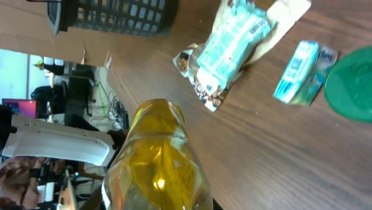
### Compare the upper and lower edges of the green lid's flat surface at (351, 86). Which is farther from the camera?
Upper.

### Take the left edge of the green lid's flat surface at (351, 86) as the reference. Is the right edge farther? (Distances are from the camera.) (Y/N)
N

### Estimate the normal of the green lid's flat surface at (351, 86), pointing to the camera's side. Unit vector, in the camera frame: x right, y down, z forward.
(-0.74, -0.09, -0.66)

